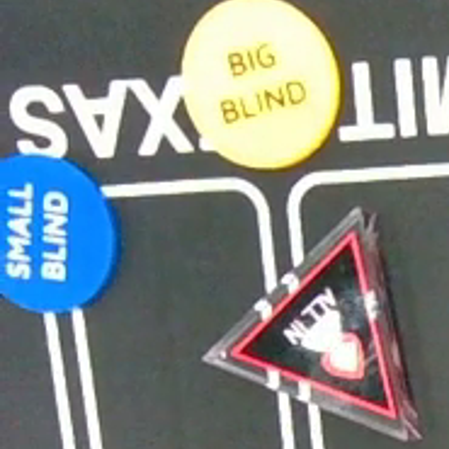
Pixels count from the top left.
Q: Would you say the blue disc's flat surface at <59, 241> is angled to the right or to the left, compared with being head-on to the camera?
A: to the left
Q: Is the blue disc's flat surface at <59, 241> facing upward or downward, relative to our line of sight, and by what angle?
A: 7 degrees upward
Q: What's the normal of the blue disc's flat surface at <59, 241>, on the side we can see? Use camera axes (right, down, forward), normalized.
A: x=-0.58, y=-0.13, z=-0.81
